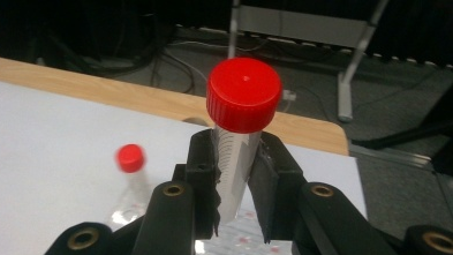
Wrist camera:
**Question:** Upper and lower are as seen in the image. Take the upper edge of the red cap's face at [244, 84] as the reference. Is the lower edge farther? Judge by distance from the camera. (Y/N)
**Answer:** N

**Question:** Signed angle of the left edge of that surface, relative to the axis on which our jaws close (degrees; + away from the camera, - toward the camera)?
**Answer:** 0

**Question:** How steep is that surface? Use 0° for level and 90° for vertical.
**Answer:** 10 degrees

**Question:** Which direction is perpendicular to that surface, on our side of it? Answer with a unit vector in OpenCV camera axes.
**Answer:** x=0.07, y=-0.60, z=-0.79

